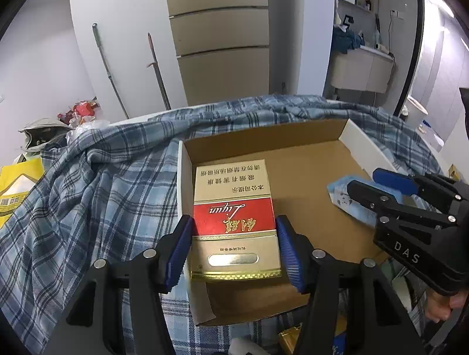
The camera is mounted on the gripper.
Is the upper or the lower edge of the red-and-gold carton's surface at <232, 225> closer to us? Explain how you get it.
Normal (right, down, forward): x=-0.14, y=-0.53, z=-0.83
Result: the lower edge
